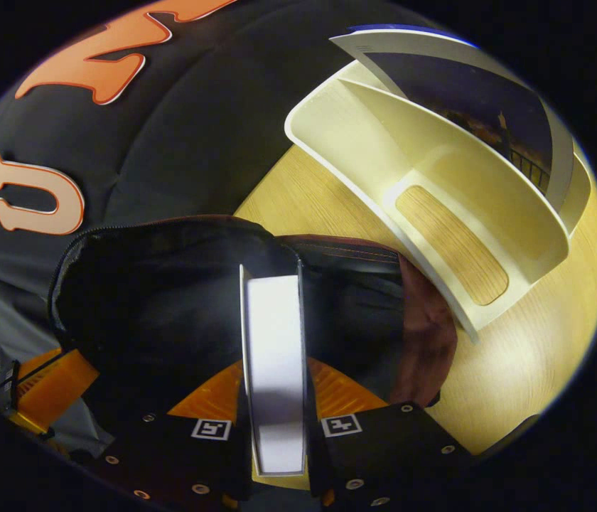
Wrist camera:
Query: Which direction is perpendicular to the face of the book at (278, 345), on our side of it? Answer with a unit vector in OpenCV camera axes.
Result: x=0.05, y=-0.43, z=-0.90
